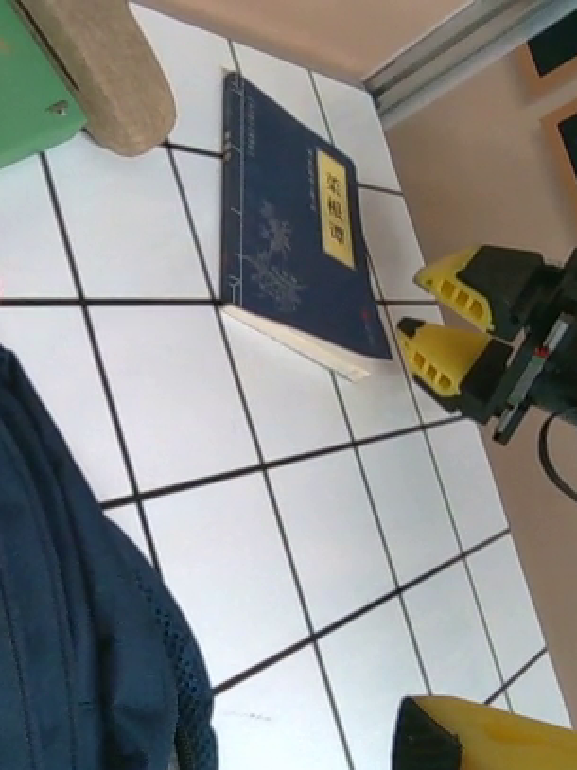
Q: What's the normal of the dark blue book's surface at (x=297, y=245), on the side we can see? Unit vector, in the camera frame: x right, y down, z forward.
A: (0.73, -0.34, -0.60)
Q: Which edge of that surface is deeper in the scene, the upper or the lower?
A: Upper.
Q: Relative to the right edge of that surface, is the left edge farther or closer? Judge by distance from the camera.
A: Closer.
